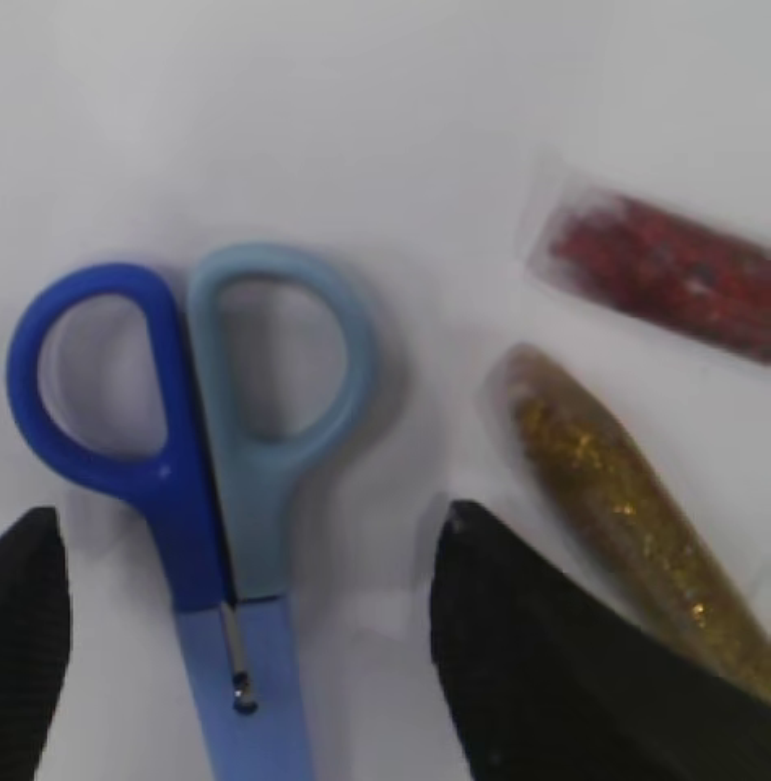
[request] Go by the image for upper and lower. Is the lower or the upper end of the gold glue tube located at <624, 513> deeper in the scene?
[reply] The lower end.
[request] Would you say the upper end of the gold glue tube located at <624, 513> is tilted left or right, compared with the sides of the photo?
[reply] Left.
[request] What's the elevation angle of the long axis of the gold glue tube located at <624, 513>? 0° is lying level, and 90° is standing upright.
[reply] 3°.
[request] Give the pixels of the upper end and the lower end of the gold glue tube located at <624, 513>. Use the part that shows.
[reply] <506, 352> and <762, 706>
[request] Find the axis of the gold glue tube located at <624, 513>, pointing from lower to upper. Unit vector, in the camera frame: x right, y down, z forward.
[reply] (-0.57, -0.77, -0.28)
